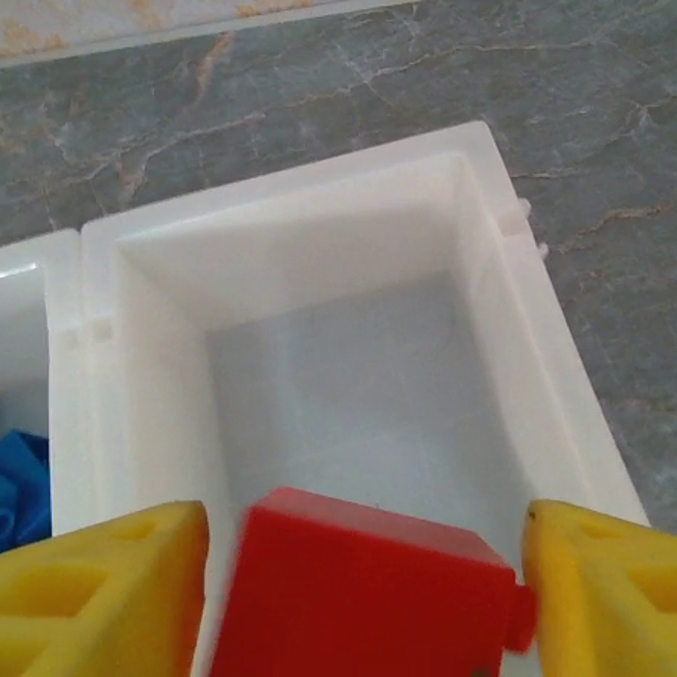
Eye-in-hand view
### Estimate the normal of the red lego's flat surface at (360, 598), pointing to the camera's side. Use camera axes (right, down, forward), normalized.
[-0.06, -0.09, -0.99]

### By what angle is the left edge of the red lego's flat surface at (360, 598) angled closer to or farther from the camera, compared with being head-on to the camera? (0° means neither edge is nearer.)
1° farther

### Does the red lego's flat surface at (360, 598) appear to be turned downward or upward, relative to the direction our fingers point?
up

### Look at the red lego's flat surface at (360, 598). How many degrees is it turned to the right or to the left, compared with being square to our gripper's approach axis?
1° left

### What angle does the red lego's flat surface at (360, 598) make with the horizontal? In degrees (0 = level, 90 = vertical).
15°

